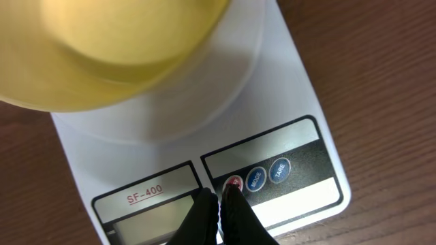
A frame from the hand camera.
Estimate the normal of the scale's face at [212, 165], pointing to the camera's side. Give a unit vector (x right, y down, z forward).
[-0.06, 0.08, -1.00]
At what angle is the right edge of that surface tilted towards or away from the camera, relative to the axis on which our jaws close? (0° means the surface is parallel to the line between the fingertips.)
towards by 3°
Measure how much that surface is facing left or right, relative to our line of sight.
left by 5°
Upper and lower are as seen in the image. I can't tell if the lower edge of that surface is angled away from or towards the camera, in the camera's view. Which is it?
away
